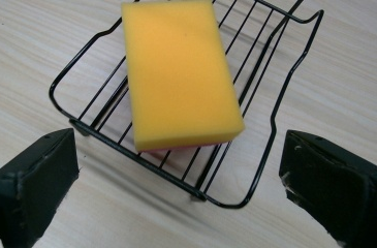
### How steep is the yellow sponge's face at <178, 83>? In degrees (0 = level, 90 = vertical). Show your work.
Normal (right, down, forward): (0.18, -0.34, -0.92)
Up: (0.18, -0.34, -0.92)
Result: 0°

